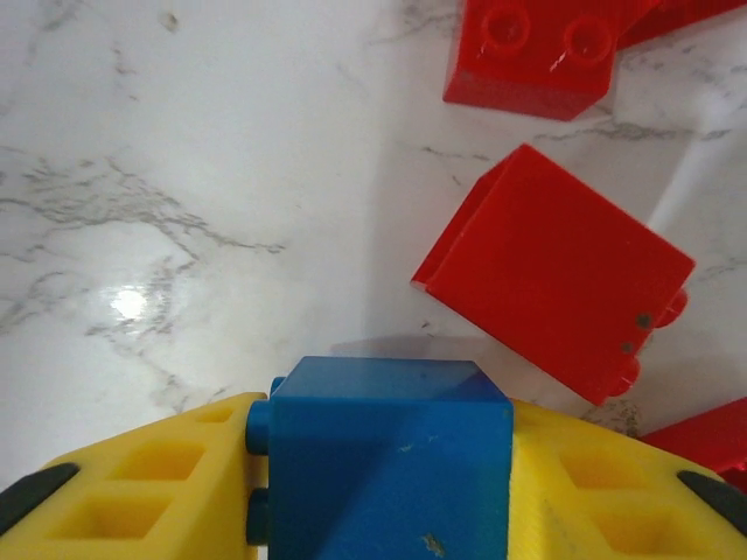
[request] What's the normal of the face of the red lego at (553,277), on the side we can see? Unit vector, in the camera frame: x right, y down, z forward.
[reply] x=0.02, y=0.02, z=-1.00
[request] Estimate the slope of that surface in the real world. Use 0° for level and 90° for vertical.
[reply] 1 deg
